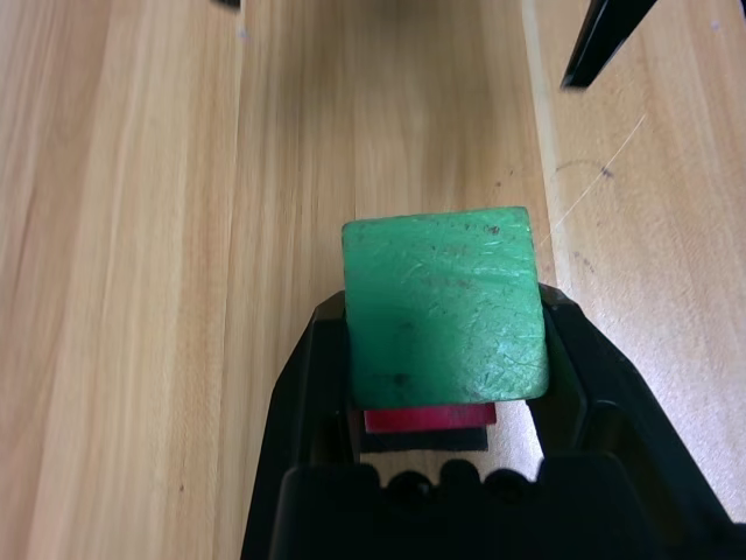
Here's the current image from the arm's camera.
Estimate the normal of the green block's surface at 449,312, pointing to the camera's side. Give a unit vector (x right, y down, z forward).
(-0.10, -0.21, -0.97)
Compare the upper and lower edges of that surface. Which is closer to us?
lower
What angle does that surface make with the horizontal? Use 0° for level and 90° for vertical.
3 degrees
